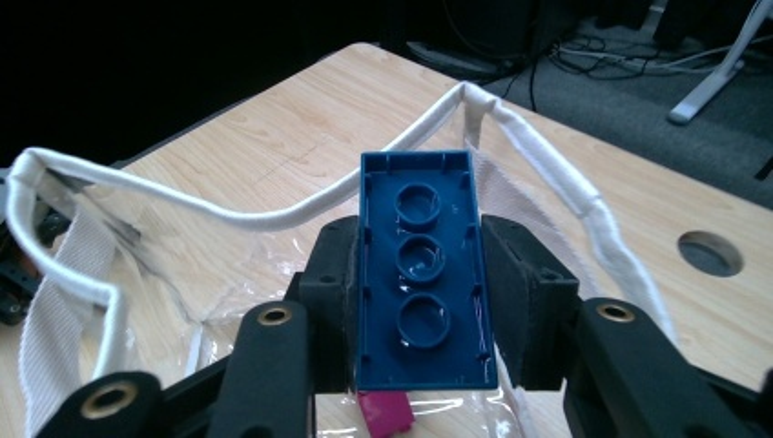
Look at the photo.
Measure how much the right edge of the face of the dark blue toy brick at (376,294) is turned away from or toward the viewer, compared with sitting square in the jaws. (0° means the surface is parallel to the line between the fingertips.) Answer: Toward by 3°.
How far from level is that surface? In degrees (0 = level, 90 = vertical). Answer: 12°.
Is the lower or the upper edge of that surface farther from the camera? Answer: Upper.
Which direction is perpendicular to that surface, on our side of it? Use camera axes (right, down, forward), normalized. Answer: [-0.05, -0.47, -0.88]
